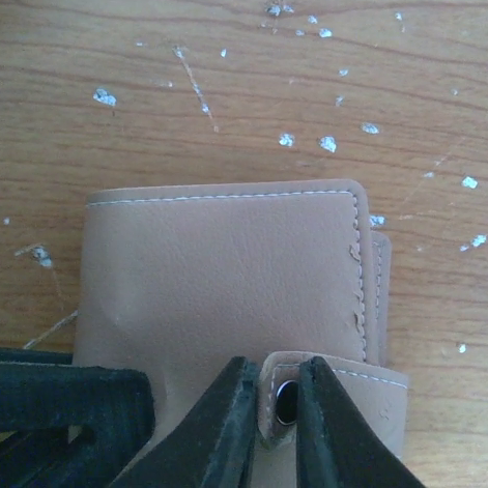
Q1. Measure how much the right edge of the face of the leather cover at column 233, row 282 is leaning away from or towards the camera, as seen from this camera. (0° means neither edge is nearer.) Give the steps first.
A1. Normal (right, down, forward): [0.06, -0.02, -1.00]
Result: Away by 2 degrees.

